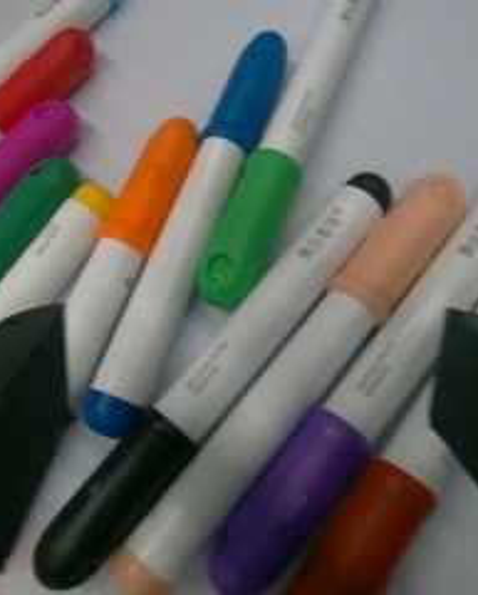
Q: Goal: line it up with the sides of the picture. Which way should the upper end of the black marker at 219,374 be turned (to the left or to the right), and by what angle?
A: Turn it to the left by 39°.
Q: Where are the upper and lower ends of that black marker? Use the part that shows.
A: 379,178 and 45,586
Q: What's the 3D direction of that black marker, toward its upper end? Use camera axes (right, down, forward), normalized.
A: x=0.62, y=-0.75, z=0.23
